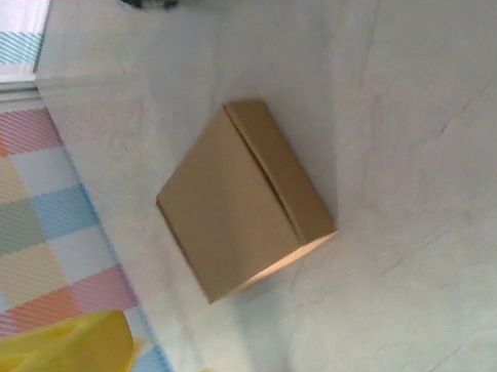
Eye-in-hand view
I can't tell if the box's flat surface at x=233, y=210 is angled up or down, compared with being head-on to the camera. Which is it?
down
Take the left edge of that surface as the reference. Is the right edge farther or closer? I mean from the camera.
closer
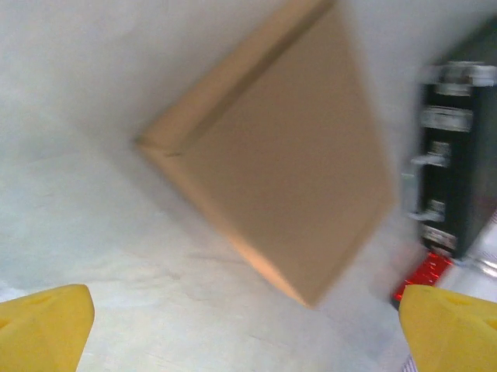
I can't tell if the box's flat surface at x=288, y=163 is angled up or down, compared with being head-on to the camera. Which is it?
down
